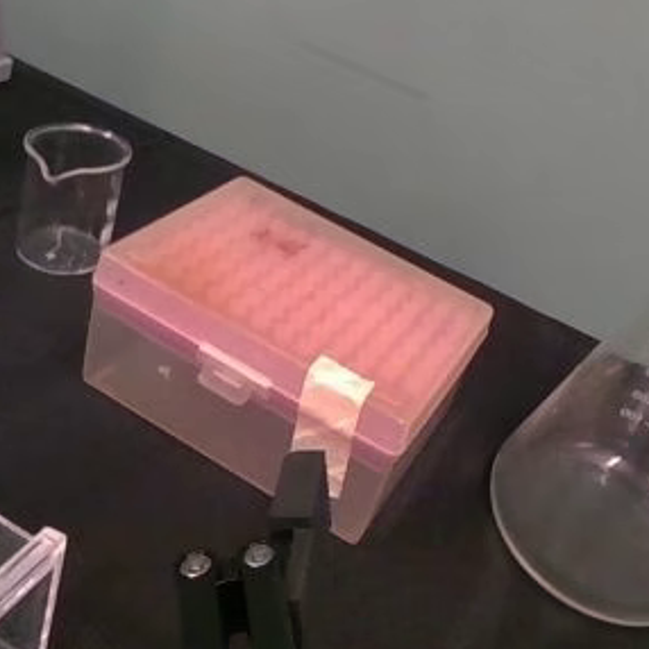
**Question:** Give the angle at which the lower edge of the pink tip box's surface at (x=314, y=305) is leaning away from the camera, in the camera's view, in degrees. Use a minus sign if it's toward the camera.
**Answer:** -50

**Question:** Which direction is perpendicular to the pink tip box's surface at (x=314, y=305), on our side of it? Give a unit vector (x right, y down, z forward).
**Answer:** (0.25, -0.73, -0.63)

